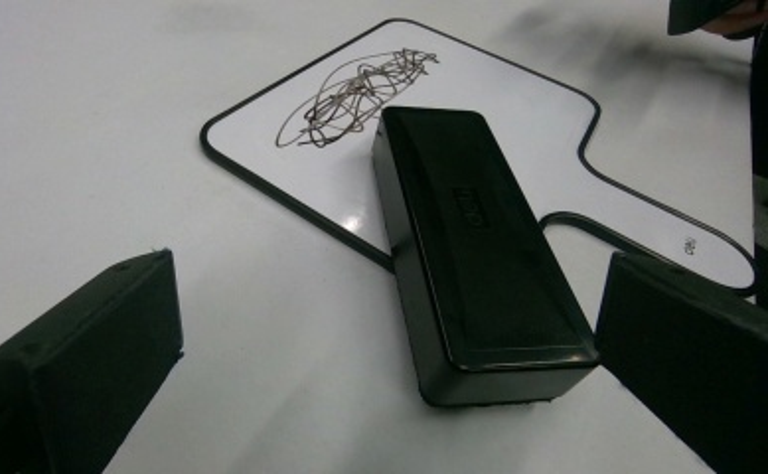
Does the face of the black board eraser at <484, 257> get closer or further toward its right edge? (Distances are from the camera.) Further
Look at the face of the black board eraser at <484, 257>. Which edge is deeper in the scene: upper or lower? The upper edge
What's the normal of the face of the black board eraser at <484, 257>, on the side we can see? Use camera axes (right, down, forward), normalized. x=0.18, y=-0.64, z=-0.75
